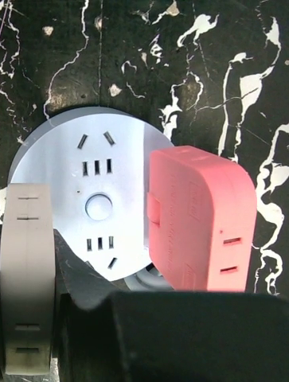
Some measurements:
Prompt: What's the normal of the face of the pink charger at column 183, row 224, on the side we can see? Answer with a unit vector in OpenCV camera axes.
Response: x=-0.90, y=0.15, z=-0.40

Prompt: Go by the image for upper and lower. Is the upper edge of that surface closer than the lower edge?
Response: yes

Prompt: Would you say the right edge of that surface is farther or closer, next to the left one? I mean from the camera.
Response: closer

